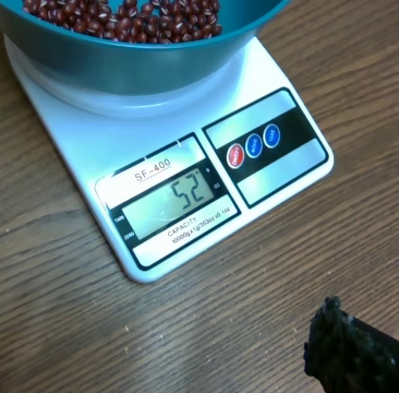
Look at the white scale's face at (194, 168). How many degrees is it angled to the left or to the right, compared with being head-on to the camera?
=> 17° right.
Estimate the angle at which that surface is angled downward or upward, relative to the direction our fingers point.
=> 38° up.
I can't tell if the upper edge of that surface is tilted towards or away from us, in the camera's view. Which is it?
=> Away.
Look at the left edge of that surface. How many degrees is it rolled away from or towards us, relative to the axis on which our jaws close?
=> 10° towards.
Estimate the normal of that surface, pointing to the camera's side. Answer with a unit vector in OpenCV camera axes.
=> [0.30, -0.20, -0.93]
